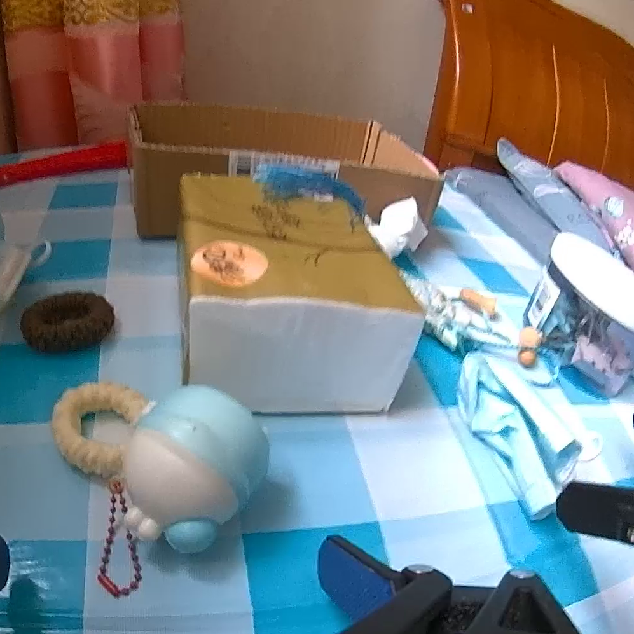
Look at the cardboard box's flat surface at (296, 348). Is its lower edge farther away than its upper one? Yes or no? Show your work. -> Normal (right, down, forward): [0.24, 0.56, -0.79]
Result: yes
